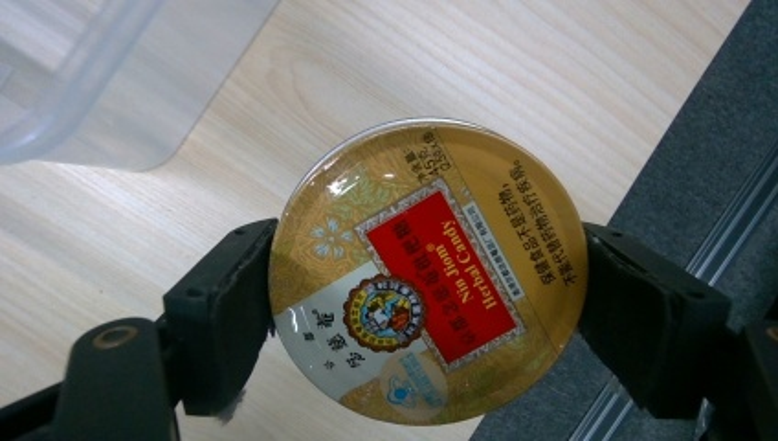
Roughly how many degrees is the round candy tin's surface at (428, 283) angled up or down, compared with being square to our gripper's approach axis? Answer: Up by 9°
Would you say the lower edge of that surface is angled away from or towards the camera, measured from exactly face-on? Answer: Away from the camera
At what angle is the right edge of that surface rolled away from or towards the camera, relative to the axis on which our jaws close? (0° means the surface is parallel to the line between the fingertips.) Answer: Away from the camera by 2°
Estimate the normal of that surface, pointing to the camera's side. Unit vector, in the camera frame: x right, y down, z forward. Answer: [0.05, 0.16, -0.99]
